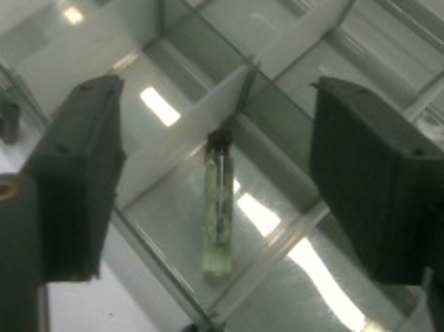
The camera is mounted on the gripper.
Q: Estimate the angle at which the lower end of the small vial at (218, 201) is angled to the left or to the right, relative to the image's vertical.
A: 0°
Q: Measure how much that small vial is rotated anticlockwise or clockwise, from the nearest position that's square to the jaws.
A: Clockwise by 3°
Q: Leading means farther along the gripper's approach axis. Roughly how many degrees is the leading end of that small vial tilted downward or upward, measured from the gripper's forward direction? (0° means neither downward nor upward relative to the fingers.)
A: Up by 48°
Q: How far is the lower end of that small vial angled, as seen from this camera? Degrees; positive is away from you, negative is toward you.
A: -9
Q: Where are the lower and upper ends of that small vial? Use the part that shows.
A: (217, 278) and (218, 129)
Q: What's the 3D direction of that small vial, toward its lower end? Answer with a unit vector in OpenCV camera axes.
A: x=-0.01, y=0.97, z=-0.23
